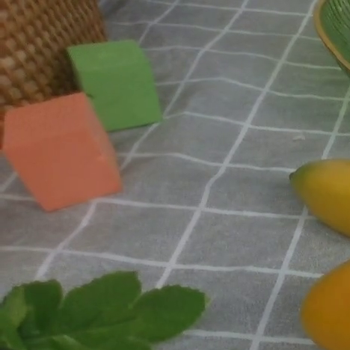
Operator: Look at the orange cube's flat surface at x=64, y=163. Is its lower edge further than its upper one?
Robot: Yep
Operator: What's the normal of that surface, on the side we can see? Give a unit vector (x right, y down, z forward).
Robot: (0.27, 0.55, -0.79)
